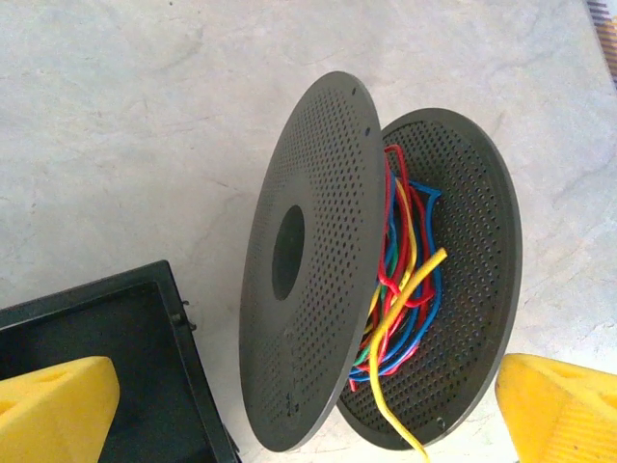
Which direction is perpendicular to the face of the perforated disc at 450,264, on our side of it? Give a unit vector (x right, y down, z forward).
(-0.91, -0.20, -0.38)

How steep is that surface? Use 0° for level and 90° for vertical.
88 degrees

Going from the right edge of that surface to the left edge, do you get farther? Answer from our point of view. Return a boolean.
True

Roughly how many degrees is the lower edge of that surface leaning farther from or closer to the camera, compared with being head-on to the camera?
13 degrees closer to the camera

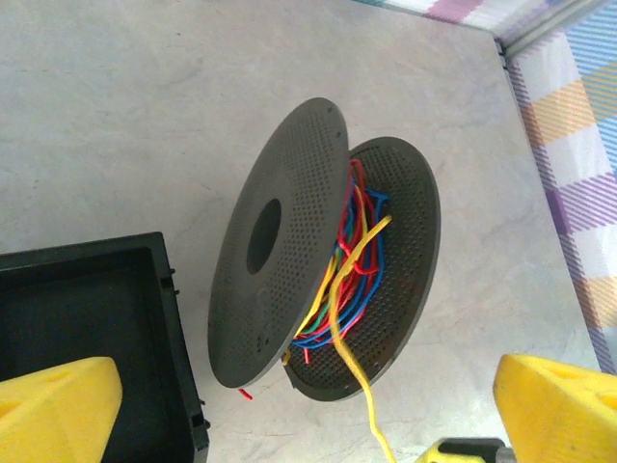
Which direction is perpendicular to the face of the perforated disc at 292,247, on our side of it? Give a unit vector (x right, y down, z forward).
(-0.83, -0.29, -0.47)

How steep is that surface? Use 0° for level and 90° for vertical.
87 degrees

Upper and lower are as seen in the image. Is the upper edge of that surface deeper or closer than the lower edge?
Deeper

